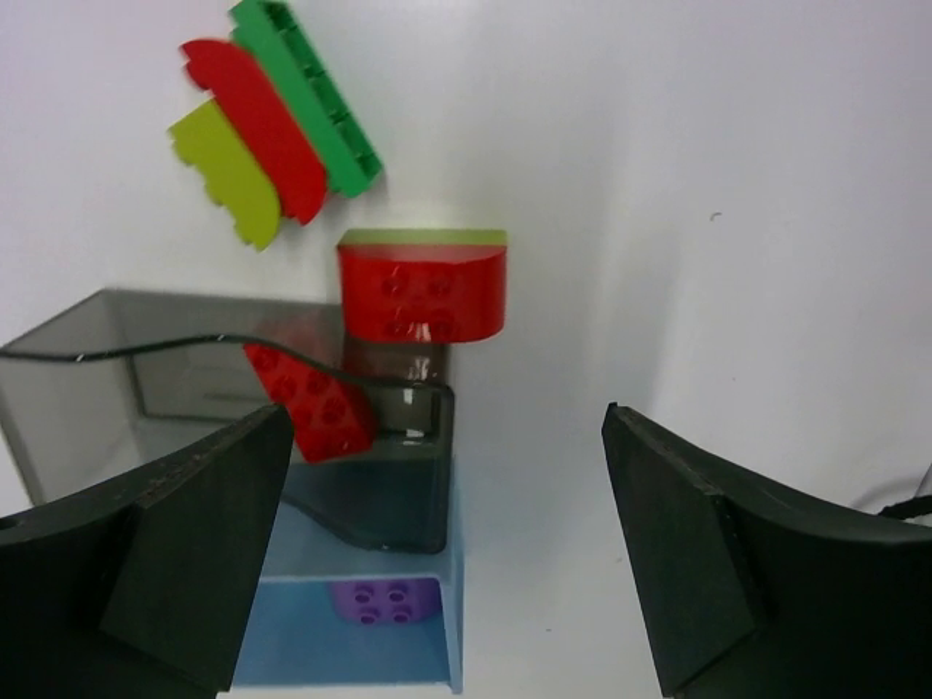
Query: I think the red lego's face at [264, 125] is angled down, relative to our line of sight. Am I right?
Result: yes
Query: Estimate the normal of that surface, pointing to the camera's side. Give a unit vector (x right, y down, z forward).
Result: [-0.02, 0.48, -0.88]
